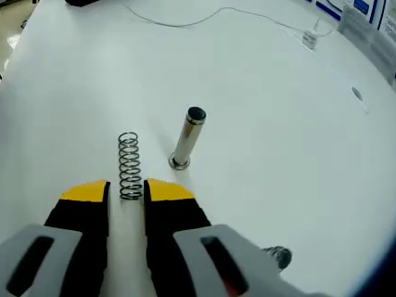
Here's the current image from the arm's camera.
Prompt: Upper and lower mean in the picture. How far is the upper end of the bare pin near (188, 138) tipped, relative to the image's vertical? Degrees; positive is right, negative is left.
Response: 22

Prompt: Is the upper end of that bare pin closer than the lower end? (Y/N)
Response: Y

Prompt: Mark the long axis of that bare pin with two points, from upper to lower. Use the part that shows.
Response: (199, 107) and (175, 169)

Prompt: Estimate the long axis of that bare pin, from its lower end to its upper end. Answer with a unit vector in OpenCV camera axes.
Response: (0.26, -0.51, -0.82)

